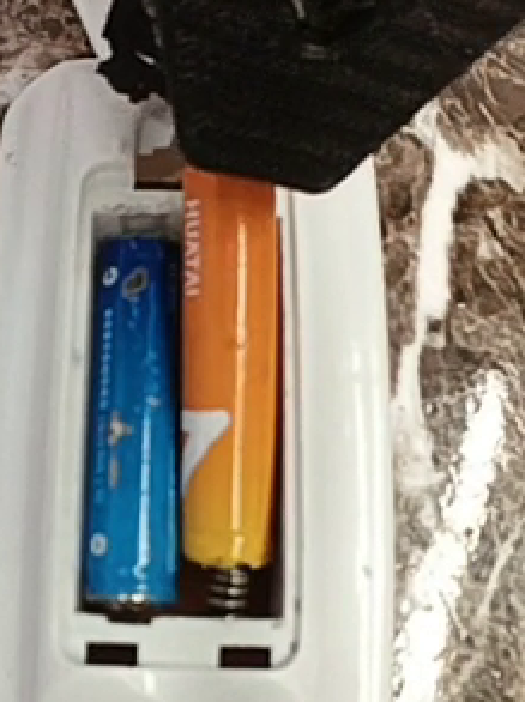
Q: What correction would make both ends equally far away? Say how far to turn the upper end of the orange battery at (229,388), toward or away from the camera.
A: Turn it toward the camera by 3 degrees.
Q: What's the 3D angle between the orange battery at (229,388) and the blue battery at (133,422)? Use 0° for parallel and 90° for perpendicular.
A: 14 degrees.
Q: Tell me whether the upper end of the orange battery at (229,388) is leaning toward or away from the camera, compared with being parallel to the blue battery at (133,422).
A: Toward the camera.
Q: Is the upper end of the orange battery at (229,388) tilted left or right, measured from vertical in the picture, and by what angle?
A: Left by 1 degree.
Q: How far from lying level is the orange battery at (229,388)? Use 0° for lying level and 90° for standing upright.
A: 14 degrees.
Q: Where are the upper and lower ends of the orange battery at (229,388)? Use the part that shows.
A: (225,168) and (230,609)
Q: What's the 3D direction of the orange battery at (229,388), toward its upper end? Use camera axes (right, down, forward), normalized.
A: (-0.01, -1.00, 0.10)
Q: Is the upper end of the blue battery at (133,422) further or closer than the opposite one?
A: Further.
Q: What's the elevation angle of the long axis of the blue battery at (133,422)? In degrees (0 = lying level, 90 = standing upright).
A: 0 degrees.
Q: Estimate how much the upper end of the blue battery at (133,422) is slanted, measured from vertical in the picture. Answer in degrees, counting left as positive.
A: -1
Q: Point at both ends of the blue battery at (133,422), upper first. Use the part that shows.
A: (137,238) and (130,605)
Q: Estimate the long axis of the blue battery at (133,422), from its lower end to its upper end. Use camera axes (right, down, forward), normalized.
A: (-0.02, -0.94, 0.34)
